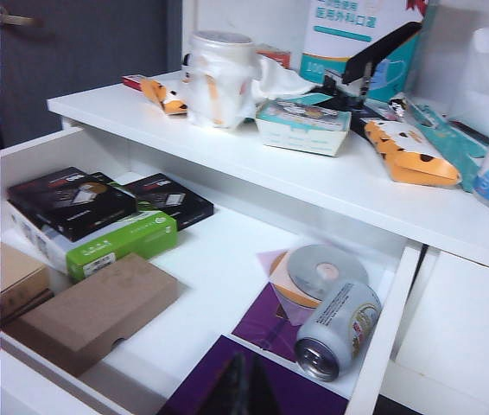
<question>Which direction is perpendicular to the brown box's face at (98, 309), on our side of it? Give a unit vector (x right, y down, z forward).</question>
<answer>[0.11, -0.83, -0.55]</answer>
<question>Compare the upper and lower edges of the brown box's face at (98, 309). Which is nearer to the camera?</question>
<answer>lower</answer>
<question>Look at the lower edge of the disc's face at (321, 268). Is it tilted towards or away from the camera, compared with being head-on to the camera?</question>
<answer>towards</answer>
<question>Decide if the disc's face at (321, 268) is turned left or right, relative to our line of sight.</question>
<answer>right</answer>
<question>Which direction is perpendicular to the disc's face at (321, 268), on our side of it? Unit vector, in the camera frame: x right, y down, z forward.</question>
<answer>[0.08, -0.83, -0.55]</answer>
